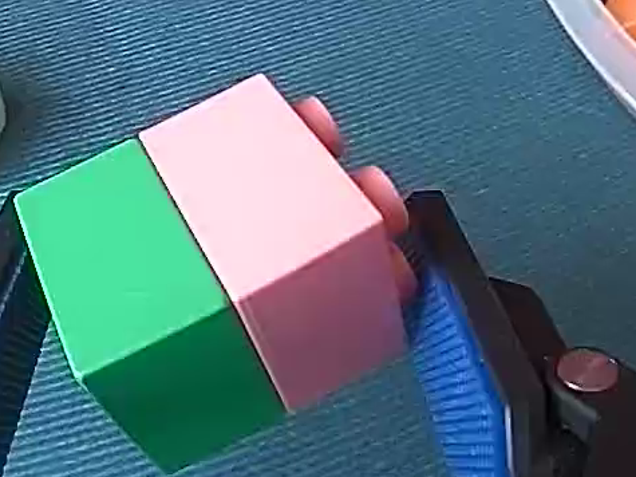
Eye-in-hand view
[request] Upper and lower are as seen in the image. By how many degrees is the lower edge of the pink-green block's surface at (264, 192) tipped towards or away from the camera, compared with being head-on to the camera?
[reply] Towards the camera by 38 degrees
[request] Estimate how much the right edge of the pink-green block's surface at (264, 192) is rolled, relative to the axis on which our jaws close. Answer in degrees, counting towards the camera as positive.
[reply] 13
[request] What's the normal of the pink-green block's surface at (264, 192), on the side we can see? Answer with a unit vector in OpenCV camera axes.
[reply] x=-0.12, y=-0.56, z=-0.82
